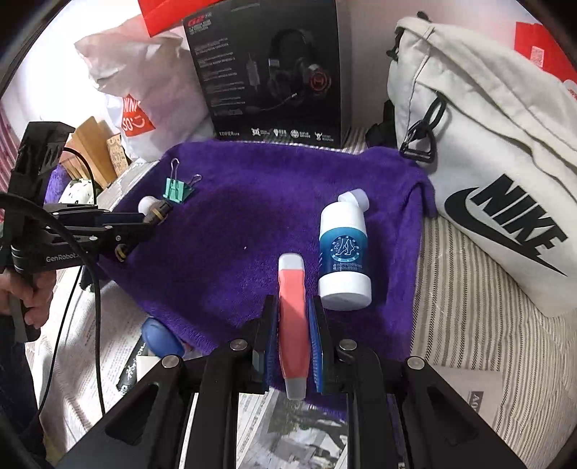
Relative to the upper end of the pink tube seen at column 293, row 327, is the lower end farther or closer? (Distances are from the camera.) Closer.
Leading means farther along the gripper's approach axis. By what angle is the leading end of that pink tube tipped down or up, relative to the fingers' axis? 40° up.
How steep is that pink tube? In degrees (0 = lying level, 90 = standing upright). 1°.
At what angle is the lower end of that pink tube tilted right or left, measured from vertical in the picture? 2° right.
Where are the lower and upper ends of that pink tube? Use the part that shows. column 296, row 399 and column 291, row 253
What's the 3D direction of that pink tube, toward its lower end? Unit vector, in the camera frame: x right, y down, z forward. [0.02, 0.79, -0.62]
